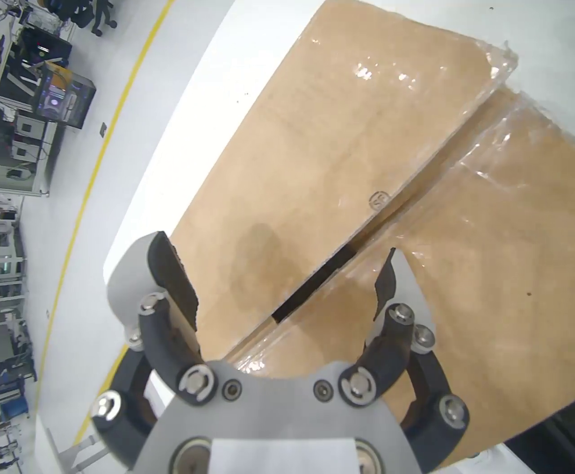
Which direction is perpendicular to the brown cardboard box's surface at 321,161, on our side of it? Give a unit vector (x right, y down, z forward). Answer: (-0.44, 0.02, -0.90)
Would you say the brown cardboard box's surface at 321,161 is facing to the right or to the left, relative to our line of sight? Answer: to the left
